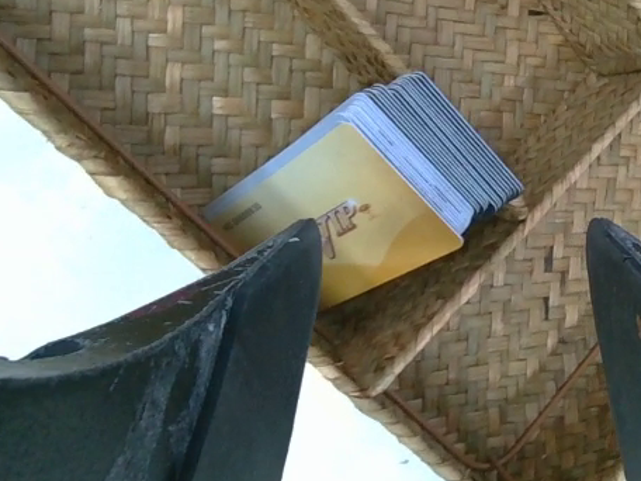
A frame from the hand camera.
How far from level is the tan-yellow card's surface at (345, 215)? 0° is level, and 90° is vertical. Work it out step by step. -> Normal (right, down, forward): [-0.45, 0.57, -0.69]
Up: [0.14, 0.20, -0.97]
Result: 44 degrees
